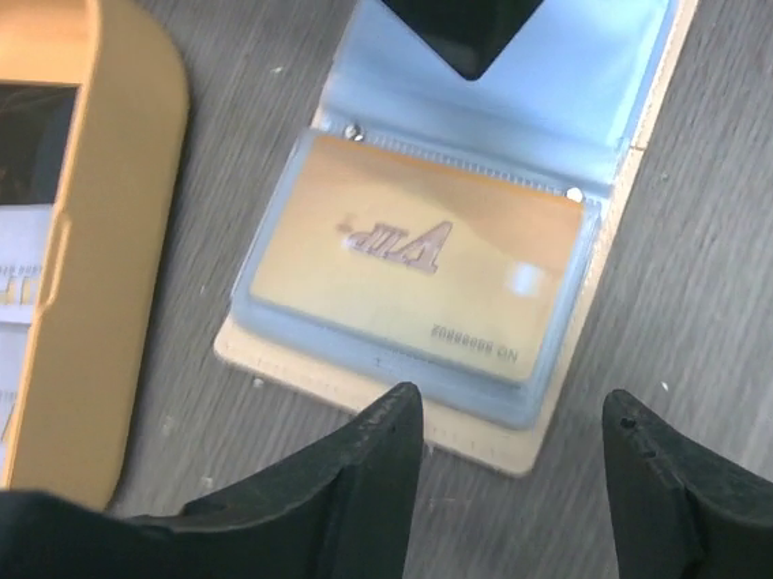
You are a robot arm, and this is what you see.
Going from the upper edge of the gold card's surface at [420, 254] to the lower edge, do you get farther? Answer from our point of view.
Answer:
no
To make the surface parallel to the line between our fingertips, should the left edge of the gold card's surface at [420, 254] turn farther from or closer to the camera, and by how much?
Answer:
turn it 7 degrees closer to the camera
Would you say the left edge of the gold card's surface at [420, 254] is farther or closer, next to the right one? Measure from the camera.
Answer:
farther
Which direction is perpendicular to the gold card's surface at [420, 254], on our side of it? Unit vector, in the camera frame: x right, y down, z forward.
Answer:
x=-0.33, y=-0.26, z=-0.91
